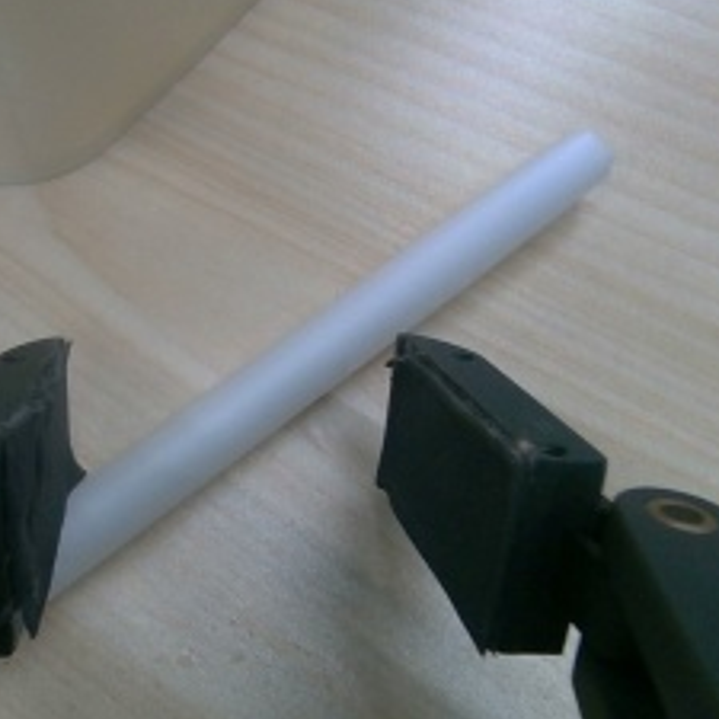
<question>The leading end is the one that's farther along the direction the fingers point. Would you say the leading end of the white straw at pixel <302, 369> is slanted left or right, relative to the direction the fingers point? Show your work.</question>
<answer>Ends: right <607, 146>; left <33, 564>
Axis, left to right (right, down, forward): x=0.71, y=-0.55, z=0.43
Fingers: x=-0.26, y=-0.32, z=0.91
Result: right</answer>
